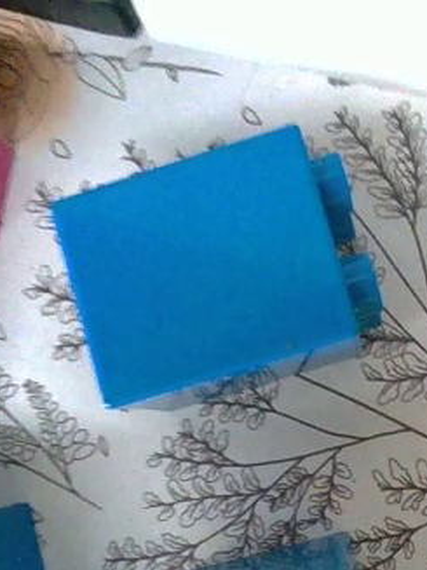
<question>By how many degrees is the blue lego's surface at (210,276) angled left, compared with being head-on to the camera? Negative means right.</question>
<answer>13</answer>
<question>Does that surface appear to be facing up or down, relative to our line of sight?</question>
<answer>Up.</answer>
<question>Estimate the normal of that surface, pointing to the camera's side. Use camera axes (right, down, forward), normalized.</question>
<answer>[-0.22, -0.17, -0.96]</answer>
